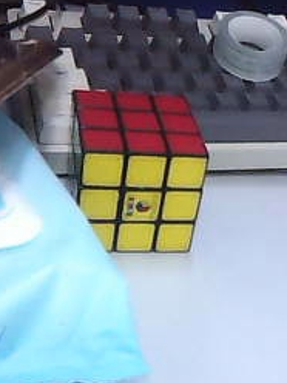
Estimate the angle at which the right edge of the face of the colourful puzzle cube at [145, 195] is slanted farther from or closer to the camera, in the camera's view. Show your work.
Normal (right, down, forward): (0.07, 0.65, -0.76)
Result: 5° farther from the camera

